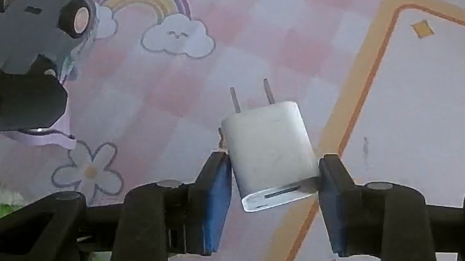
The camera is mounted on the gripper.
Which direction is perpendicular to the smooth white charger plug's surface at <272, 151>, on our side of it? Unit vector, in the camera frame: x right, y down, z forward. (-0.11, -0.37, -0.92)
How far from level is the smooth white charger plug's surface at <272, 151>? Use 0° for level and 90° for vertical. 5°
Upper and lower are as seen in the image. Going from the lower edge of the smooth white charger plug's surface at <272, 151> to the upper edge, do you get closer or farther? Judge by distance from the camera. farther
